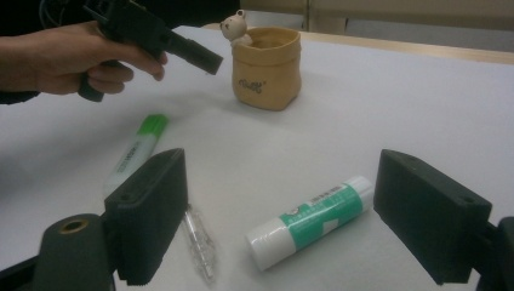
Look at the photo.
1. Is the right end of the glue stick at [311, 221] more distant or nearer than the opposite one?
more distant
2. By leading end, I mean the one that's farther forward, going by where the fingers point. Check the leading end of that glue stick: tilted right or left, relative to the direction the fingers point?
right
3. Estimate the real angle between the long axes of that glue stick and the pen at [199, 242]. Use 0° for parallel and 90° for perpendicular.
88 degrees
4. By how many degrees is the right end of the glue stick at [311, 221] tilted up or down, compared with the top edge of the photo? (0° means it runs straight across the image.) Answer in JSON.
{"direction": "up", "degrees": 30}
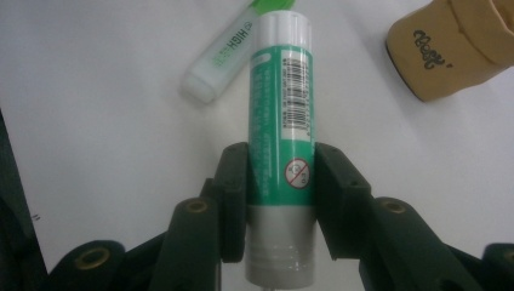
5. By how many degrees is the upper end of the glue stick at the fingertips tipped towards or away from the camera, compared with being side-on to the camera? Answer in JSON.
{"direction": "away", "degrees": 13}
